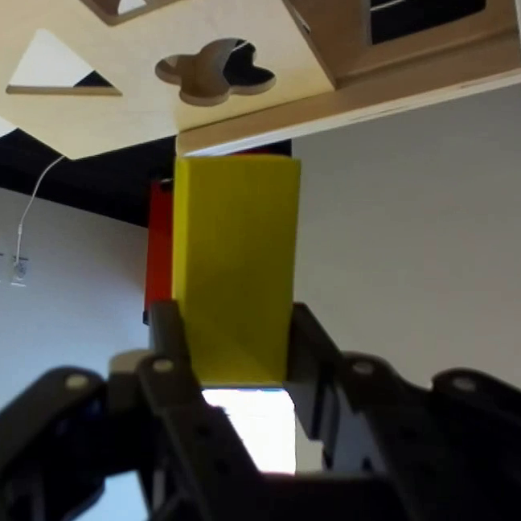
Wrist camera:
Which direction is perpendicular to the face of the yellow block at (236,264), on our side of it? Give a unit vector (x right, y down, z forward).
x=0.17, y=0.07, z=-0.98
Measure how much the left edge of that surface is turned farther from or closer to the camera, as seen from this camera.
Closer by 7°.
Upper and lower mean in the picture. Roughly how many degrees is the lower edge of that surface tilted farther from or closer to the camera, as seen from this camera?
Farther by 5°.
